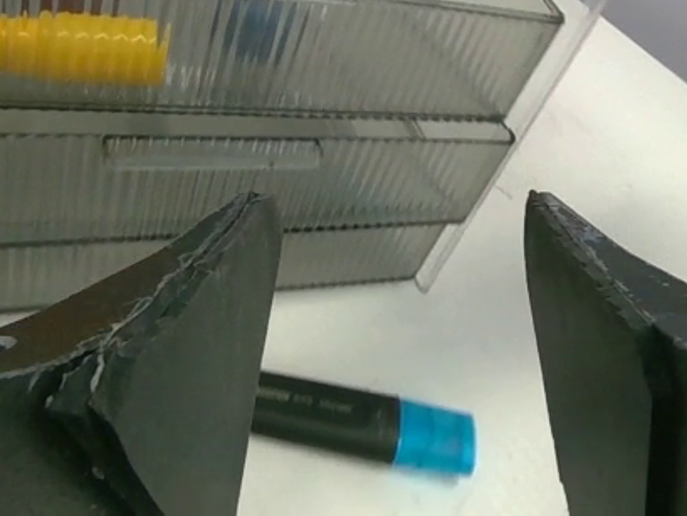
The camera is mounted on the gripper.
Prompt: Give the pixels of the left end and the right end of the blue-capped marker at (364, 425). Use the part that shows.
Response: (253, 401) and (477, 449)

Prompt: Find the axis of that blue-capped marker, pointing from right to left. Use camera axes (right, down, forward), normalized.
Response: x=-0.96, y=-0.24, z=-0.11

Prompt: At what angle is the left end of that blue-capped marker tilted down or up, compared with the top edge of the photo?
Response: up by 12 degrees

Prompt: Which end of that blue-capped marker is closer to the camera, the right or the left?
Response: left

